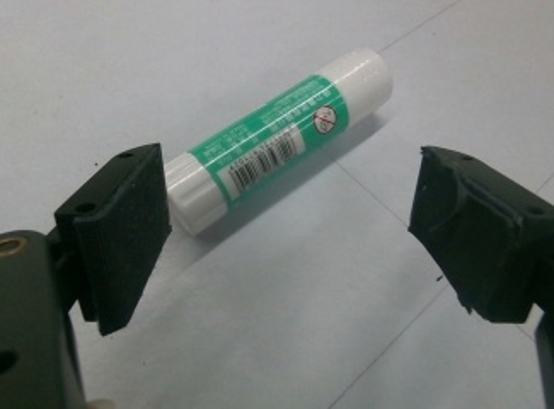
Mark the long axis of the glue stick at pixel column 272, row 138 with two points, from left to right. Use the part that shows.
column 167, row 206 and column 386, row 66
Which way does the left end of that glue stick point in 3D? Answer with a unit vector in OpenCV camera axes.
x=-0.77, y=0.55, z=-0.31
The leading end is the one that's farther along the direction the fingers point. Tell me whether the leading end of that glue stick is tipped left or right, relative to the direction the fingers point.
Right
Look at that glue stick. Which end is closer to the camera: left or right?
Left
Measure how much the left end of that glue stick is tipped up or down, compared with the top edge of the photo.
33° down
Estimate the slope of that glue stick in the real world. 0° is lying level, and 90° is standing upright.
0°
